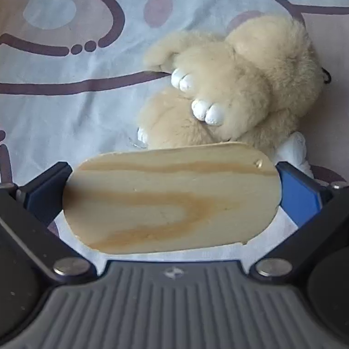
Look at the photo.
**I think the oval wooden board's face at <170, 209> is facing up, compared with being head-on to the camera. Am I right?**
no

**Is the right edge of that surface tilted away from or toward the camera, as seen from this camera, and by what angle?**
0°

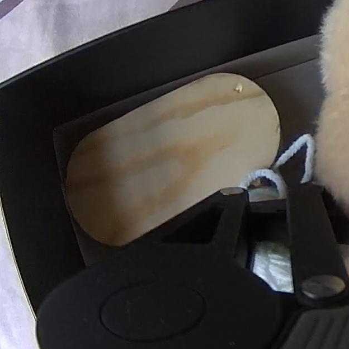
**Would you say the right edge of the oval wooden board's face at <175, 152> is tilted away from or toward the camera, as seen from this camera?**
toward the camera

